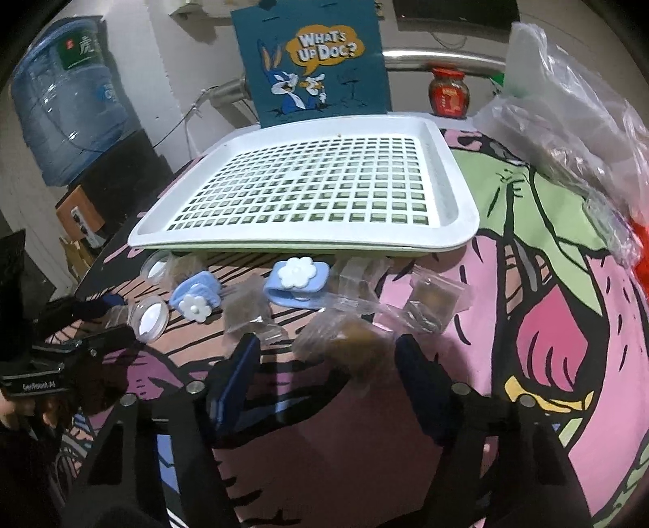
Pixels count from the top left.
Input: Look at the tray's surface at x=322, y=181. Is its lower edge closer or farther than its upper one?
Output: closer
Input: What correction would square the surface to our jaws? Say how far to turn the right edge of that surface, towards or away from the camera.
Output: turn it 11° away from the camera
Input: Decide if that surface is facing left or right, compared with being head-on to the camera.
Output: left
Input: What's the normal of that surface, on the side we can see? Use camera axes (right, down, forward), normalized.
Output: [-0.19, -0.67, -0.72]
